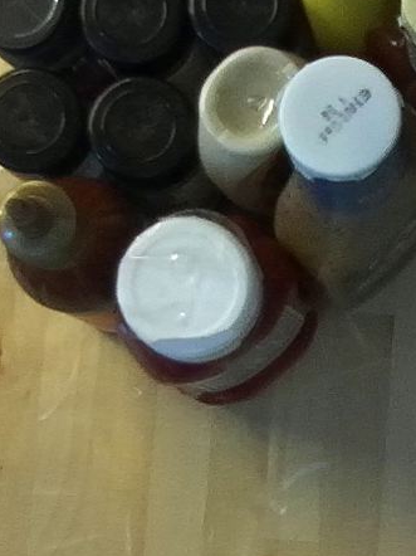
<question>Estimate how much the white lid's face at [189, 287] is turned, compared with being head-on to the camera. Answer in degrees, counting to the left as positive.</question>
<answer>8</answer>
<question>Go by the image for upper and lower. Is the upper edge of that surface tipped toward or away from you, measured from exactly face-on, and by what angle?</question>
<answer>6 degrees away from me</answer>
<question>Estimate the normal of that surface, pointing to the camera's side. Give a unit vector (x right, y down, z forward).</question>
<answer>x=-0.12, y=-0.11, z=-0.99</answer>
